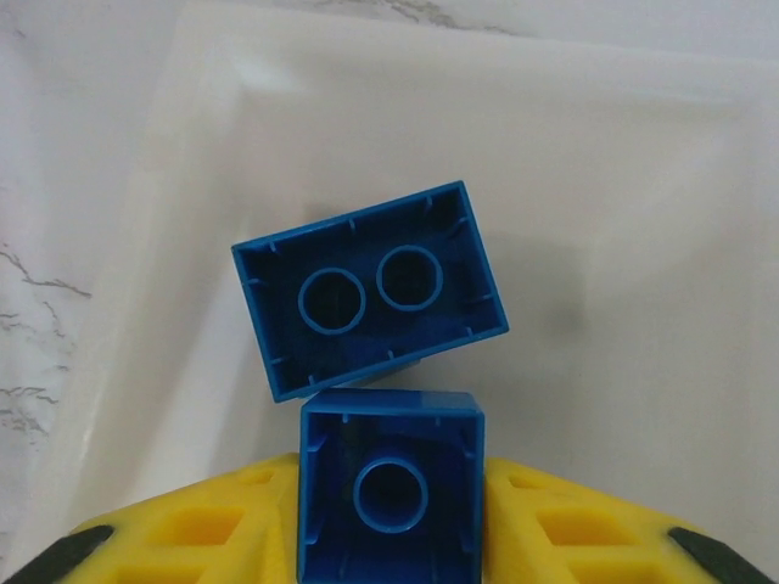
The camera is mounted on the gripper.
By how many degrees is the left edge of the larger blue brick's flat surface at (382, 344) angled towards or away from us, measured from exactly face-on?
2° away from us.
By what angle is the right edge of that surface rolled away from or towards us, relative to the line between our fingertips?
1° towards us.
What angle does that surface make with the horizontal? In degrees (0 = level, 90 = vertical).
3°.
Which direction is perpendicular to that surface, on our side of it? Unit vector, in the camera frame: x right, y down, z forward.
(-0.02, -0.20, -0.98)
